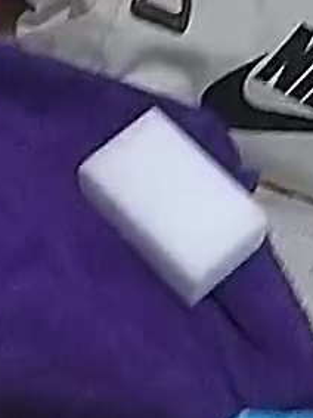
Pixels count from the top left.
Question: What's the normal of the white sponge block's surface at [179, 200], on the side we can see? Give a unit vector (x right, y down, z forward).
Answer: [0.04, -0.42, -0.91]

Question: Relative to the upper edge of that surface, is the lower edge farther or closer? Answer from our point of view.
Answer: closer

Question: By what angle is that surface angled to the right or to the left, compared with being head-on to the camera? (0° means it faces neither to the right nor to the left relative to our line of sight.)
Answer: 4° right

